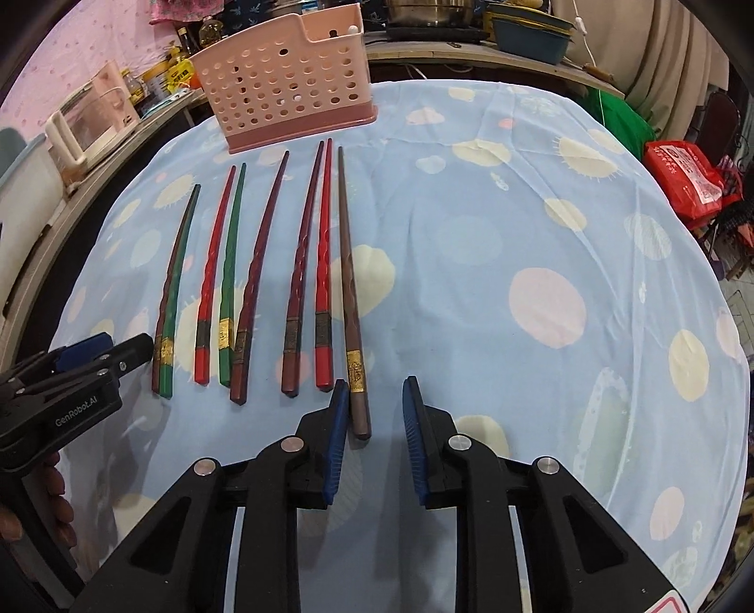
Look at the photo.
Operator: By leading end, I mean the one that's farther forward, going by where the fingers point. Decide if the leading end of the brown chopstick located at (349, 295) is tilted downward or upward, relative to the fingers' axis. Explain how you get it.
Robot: Ends: upper (340, 147); lower (363, 443)
Axis, lower to upper (right, down, forward): [-0.12, -0.83, 0.55]
Fingers: [0.00, -0.22, 0.98]
Result: upward
